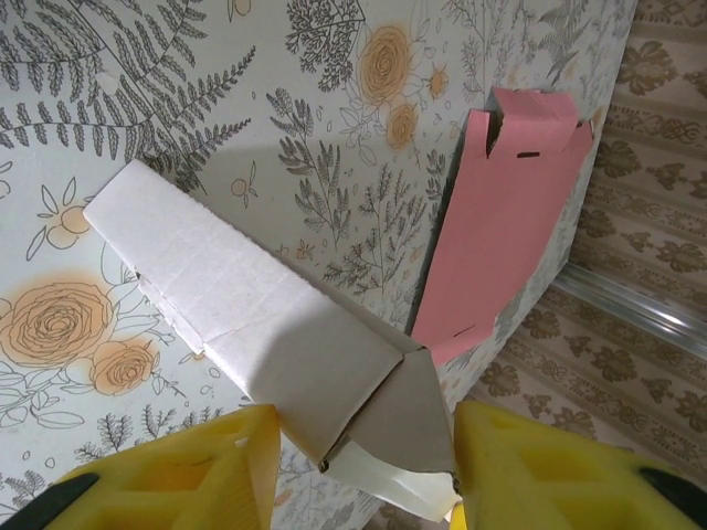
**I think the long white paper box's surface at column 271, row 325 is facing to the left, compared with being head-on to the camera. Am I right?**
Yes.

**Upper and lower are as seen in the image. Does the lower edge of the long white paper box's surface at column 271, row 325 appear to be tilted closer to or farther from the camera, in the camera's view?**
Closer.

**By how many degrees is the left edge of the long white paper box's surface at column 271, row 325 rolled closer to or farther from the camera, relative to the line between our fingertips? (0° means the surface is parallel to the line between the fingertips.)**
Farther by 20 deg.

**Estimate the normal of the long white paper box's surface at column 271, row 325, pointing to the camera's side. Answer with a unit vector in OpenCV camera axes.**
x=-0.36, y=-0.42, z=-0.83

